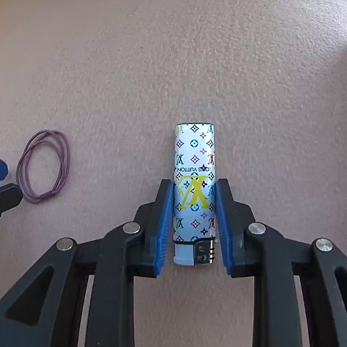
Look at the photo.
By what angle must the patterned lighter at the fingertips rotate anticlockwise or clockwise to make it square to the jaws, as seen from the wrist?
Turn it 3° clockwise
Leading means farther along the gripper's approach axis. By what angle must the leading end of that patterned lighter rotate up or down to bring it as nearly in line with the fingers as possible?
Turn it 57° down
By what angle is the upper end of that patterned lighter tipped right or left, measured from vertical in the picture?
2° left
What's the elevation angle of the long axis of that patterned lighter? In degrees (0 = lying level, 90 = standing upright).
1°
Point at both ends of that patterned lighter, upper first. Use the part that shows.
(192, 123) and (197, 265)
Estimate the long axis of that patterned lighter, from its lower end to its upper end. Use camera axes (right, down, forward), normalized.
[-0.02, -0.99, 0.12]
